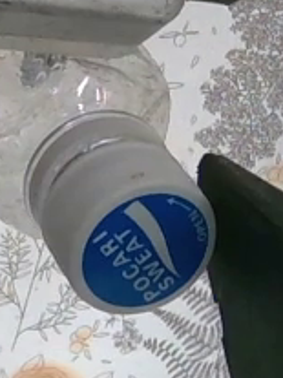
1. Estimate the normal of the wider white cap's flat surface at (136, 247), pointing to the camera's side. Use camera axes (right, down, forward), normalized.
x=0.30, y=0.50, z=-0.81
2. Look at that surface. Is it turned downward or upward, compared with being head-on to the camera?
Down.
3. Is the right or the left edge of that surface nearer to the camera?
The left edge.
